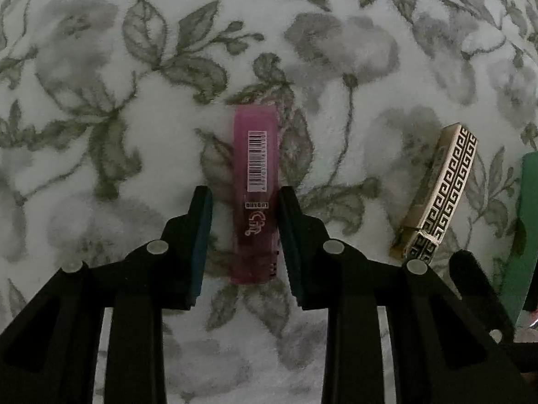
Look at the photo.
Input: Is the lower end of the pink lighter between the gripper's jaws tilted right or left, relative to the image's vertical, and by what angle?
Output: Right by 1°.
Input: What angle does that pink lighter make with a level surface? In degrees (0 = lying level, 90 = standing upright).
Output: 2°.
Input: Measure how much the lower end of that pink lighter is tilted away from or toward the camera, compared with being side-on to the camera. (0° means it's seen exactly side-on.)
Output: Away by 5°.
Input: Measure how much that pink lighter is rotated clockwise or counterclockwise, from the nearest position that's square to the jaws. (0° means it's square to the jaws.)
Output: Counterclockwise by 1°.
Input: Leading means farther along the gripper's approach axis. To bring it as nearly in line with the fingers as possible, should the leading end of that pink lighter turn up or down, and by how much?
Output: Turn it down by 64°.
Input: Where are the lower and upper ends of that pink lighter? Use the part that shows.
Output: 255,284 and 252,104
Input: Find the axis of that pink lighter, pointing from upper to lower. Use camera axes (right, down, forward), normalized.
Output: [0.02, 0.99, 0.10]
